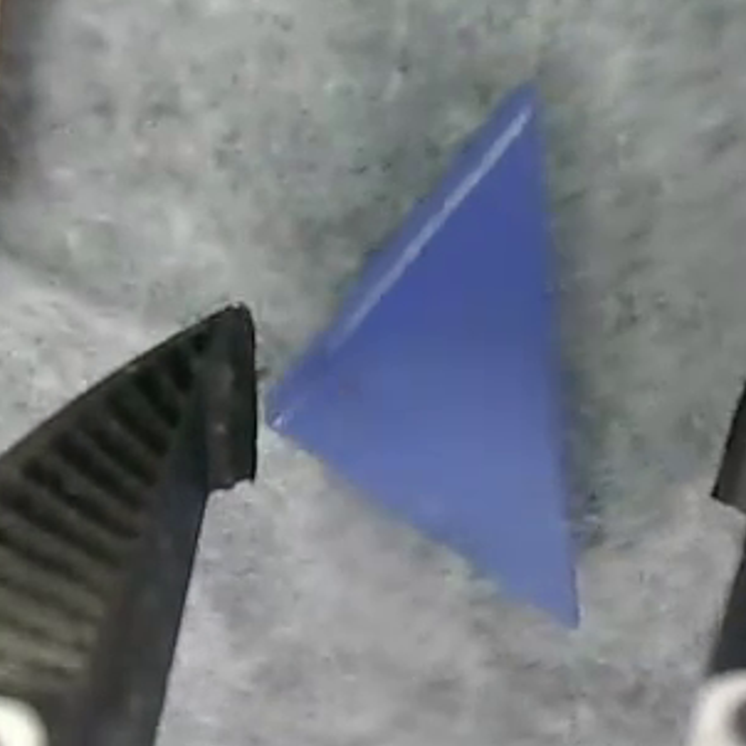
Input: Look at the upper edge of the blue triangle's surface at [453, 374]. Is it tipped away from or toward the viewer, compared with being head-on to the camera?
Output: Toward the viewer.
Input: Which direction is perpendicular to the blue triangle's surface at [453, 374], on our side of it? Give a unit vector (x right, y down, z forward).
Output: (0.04, 0.51, -0.86)
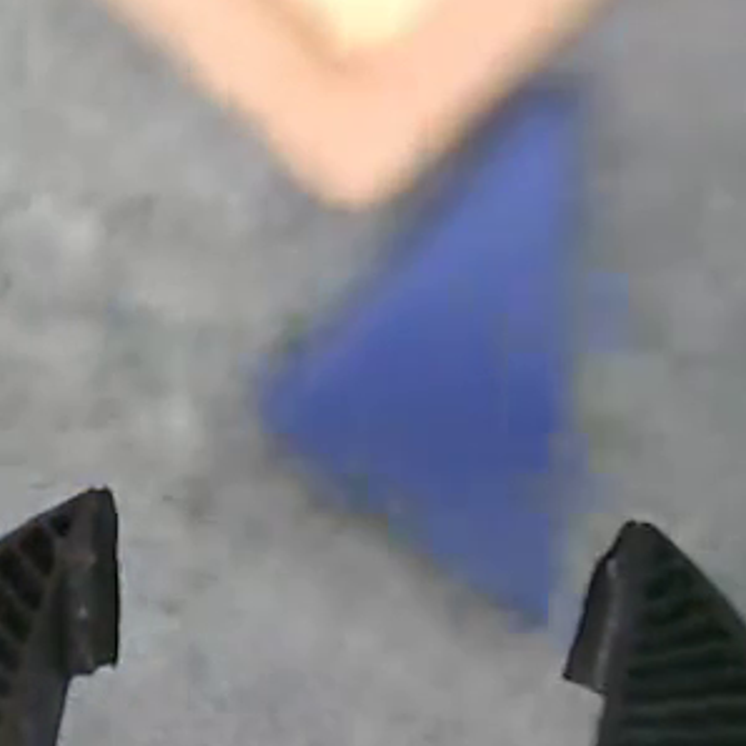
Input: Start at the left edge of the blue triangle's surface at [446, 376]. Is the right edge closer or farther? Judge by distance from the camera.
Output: Farther.
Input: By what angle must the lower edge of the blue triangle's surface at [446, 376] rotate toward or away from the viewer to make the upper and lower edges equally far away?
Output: Turn it toward the viewer by 31 deg.
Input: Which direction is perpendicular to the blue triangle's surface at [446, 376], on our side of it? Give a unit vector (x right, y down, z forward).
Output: (0.13, 0.51, -0.85)
